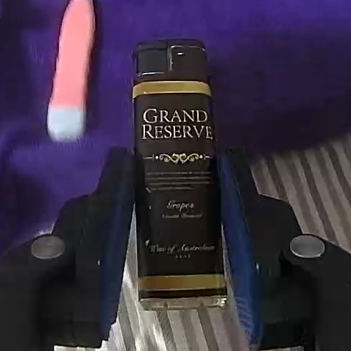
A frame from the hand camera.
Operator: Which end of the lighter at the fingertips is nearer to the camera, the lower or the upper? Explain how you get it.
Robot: Ends: upper (171, 40); lower (184, 307)
Axis, lower to upper (right, down, forward): [-0.05, -0.97, 0.23]
Result: the lower end
